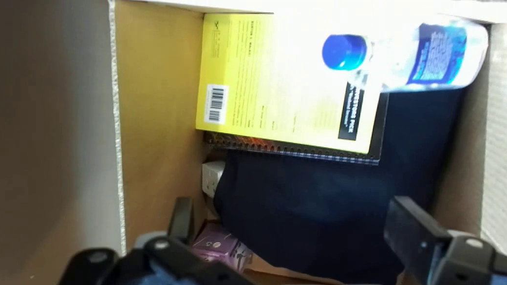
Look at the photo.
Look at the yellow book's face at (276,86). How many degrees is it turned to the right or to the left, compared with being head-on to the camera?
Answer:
12 deg left
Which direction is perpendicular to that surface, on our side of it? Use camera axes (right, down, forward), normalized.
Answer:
(-0.27, 0.09, -0.96)
